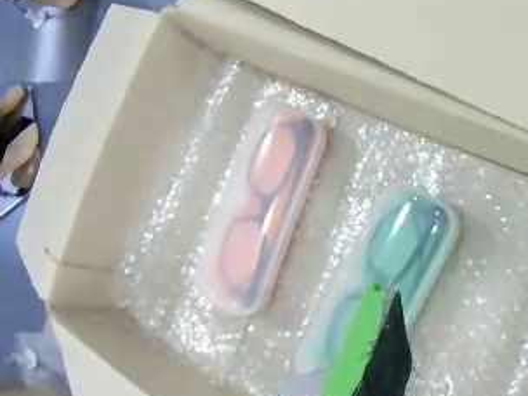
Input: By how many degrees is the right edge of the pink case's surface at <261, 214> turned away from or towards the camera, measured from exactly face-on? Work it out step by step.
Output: Normal (right, down, forward): x=-0.49, y=-0.15, z=-0.86
Result: 30° towards the camera
